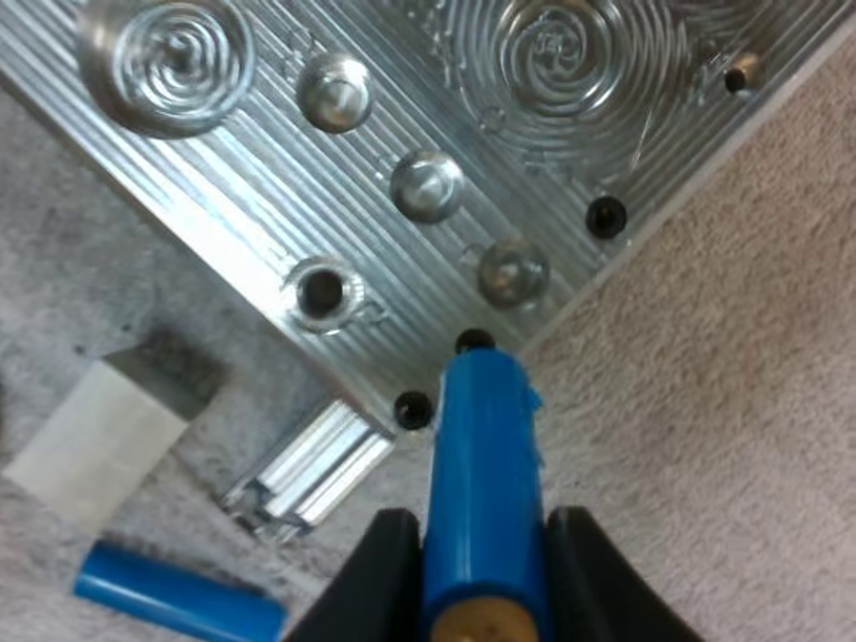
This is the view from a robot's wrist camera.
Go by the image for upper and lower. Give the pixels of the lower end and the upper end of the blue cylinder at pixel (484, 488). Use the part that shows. (482, 638) and (486, 349)
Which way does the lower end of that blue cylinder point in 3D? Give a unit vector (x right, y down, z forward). (-0.07, 0.37, -0.92)
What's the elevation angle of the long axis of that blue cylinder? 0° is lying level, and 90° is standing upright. 73 degrees
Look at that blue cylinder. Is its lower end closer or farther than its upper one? Closer
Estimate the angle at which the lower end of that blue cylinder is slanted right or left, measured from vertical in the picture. 1 degree left
